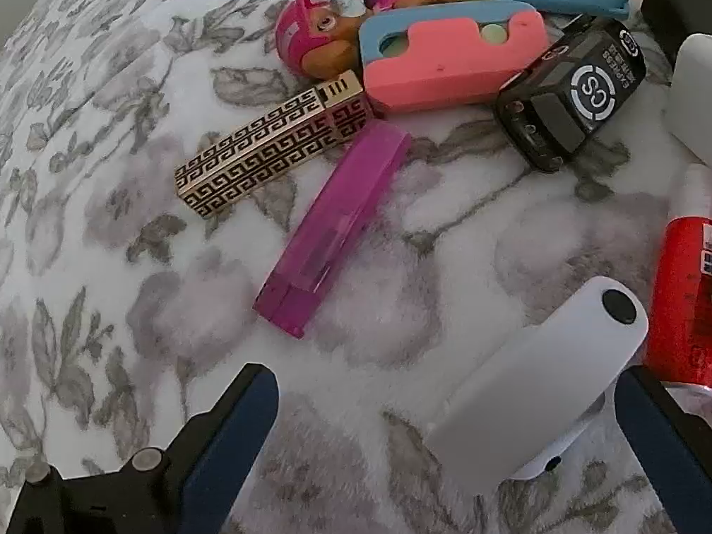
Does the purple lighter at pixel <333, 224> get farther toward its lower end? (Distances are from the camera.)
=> No
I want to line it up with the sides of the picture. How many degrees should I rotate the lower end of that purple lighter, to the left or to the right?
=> Turn it 31 degrees right
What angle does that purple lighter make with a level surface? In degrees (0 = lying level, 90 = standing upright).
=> 1 degree
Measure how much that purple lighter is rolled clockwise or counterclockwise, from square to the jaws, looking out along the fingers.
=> 30 degrees CW
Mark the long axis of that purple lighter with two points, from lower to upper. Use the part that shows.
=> <276, 326> and <395, 125>
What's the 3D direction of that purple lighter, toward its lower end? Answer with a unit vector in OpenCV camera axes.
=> [-0.48, 0.86, -0.17]
